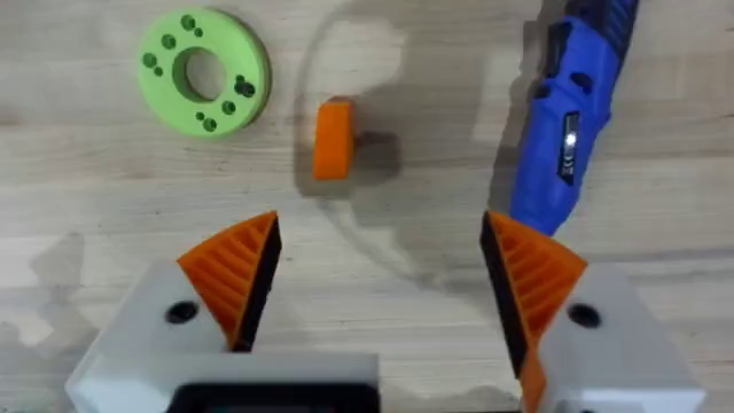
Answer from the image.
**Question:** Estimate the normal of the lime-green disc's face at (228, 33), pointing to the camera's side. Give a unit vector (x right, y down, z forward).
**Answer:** x=-0.02, y=0.29, z=-0.96

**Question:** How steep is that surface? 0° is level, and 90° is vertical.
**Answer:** 1 deg

